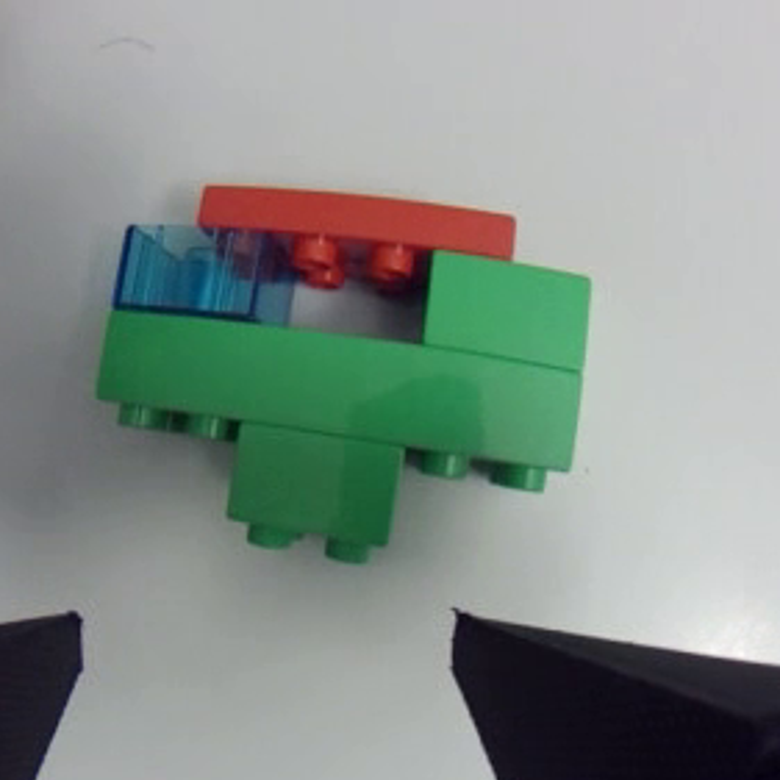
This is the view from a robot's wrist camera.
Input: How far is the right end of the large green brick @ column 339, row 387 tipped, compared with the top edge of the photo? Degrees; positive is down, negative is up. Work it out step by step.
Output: Ends: right column 576, row 426; left column 101, row 356
Result: 8
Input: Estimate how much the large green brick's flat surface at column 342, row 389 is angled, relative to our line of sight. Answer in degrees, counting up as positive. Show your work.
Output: Normal (right, down, forward): (-0.03, -0.09, -1.00)
Result: 5
